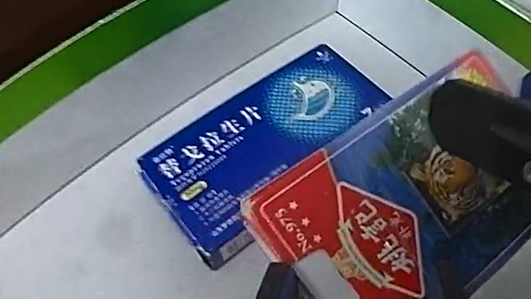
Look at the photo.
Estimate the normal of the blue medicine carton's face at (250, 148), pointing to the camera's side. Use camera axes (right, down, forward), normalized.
x=-0.04, y=-0.55, z=-0.83
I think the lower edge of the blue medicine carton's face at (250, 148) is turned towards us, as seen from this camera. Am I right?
yes
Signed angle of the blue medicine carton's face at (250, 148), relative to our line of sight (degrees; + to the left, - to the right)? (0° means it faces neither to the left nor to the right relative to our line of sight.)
5
